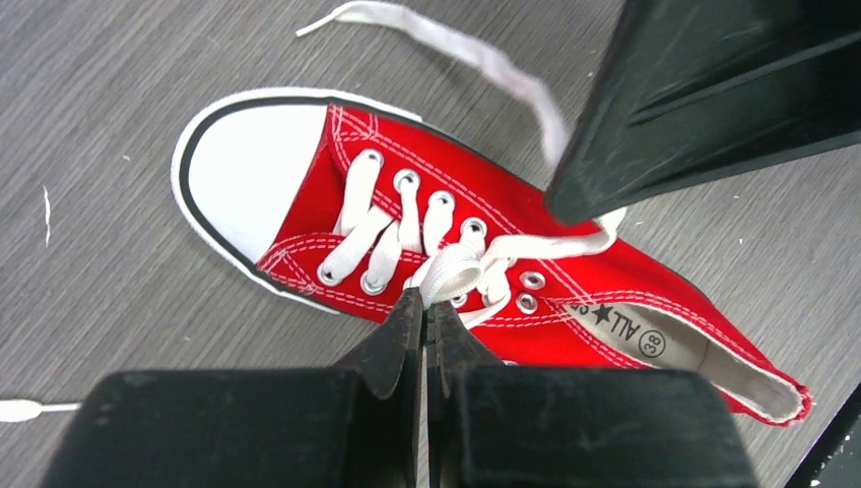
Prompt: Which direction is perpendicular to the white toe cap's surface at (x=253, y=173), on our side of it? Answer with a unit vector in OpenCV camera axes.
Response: (-0.25, -0.08, -0.96)

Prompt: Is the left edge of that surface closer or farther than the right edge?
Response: farther

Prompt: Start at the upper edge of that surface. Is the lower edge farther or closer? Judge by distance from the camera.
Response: closer

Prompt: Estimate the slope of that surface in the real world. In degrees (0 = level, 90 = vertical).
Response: 22 deg

